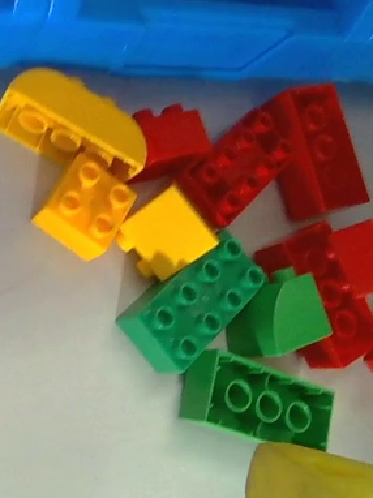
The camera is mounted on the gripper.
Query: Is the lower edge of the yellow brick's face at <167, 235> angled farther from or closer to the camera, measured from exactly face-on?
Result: farther
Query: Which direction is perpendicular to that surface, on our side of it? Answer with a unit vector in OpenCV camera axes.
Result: [0.00, 0.24, -0.97]
